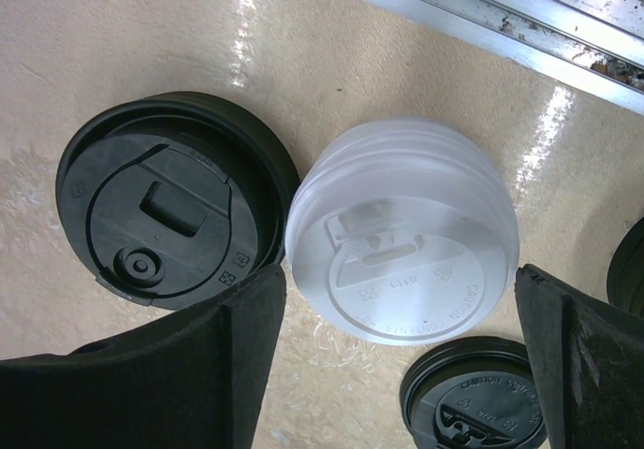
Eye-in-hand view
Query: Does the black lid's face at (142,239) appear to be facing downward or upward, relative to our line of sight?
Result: downward
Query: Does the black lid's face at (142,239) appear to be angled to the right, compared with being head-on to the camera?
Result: no
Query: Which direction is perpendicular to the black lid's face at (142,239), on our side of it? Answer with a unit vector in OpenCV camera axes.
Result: (-0.13, 0.38, -0.92)
